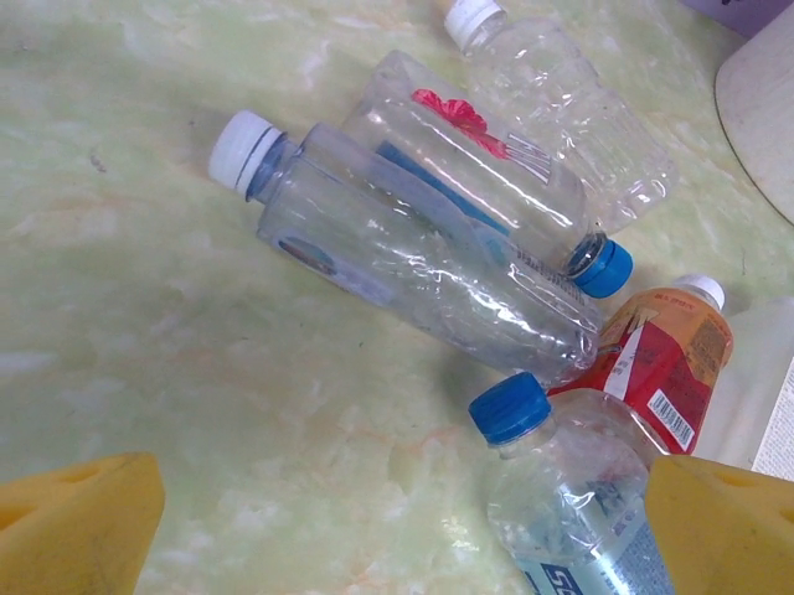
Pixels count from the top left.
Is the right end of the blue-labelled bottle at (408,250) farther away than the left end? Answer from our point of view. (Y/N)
Y
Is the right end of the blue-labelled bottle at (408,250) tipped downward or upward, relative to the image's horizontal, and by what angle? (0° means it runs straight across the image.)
32° downward.
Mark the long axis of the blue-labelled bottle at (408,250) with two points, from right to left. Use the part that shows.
(590,364) and (221,134)
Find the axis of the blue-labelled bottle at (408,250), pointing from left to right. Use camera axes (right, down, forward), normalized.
(0.84, 0.51, 0.18)
